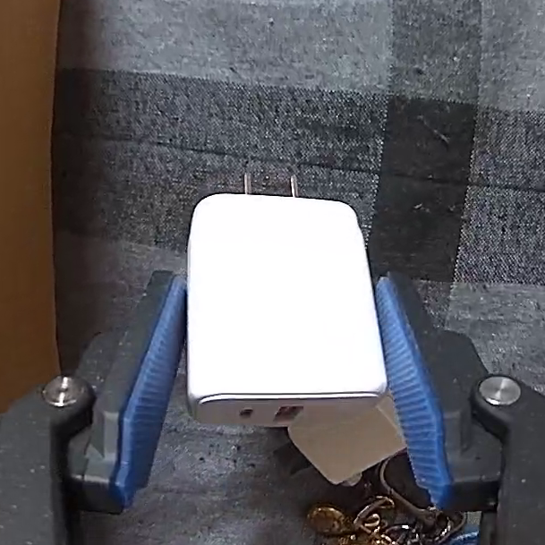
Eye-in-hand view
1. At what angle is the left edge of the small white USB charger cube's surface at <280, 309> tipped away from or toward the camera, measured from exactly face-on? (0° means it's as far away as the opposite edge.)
5° toward the camera
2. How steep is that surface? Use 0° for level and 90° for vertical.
38°
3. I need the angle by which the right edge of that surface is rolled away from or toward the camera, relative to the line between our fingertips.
5° away from the camera
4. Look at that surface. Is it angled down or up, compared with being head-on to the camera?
up
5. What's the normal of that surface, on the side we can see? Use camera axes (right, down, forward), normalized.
(0.07, -0.42, -0.90)
